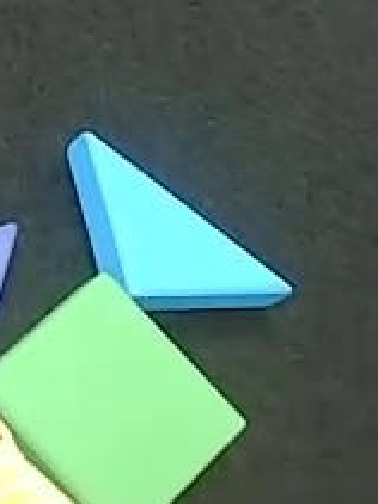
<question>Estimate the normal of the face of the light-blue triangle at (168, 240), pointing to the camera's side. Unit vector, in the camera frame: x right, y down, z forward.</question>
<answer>[0.53, -0.39, -0.75]</answer>
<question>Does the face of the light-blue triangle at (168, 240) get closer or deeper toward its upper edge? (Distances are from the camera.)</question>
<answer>deeper</answer>
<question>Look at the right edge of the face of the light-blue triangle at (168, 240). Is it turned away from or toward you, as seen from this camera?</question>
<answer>away</answer>
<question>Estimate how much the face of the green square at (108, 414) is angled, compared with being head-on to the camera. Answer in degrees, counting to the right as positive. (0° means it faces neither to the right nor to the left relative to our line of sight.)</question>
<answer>32</answer>
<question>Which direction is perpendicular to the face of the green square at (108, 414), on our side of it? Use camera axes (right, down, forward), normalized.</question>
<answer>[0.54, -0.39, -0.74]</answer>
